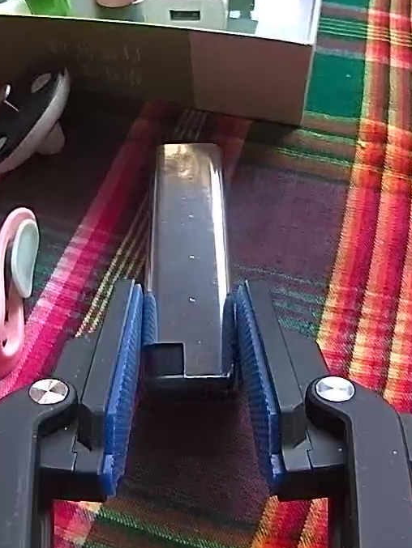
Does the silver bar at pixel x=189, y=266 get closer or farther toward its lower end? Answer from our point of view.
Closer
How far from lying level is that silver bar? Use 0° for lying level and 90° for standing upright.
2°
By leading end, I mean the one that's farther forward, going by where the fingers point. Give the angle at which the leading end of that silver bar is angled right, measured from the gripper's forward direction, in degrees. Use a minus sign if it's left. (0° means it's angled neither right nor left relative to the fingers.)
-2
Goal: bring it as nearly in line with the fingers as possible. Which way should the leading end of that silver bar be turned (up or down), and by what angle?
Turn it down by 35°
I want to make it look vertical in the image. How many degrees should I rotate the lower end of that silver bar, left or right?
Turn it left by 2°
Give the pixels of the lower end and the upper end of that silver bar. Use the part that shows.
x=193, y=388 and x=184, y=143
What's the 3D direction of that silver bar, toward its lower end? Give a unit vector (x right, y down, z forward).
[0.05, 0.88, -0.47]
